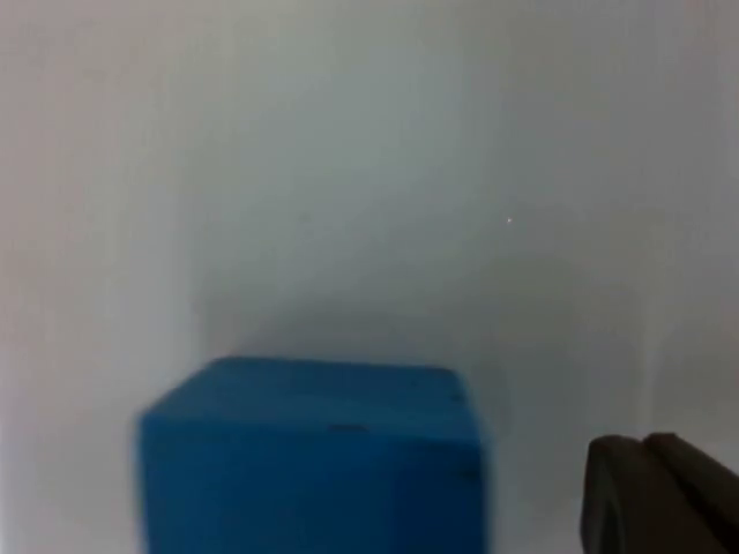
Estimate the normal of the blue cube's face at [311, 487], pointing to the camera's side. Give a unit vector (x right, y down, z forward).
[-0.03, 0.03, -1.00]

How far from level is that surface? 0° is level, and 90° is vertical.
2 degrees

